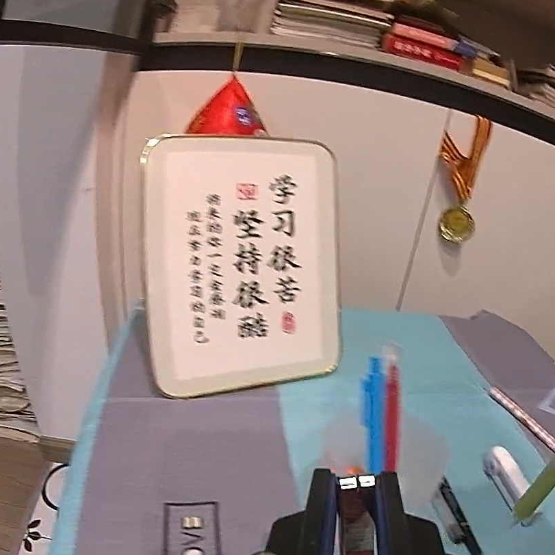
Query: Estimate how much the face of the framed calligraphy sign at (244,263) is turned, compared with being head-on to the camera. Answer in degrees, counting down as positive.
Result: -3
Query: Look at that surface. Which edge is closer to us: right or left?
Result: The left edge.
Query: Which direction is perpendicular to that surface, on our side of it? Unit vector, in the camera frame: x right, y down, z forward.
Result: [0.35, -0.02, -0.94]
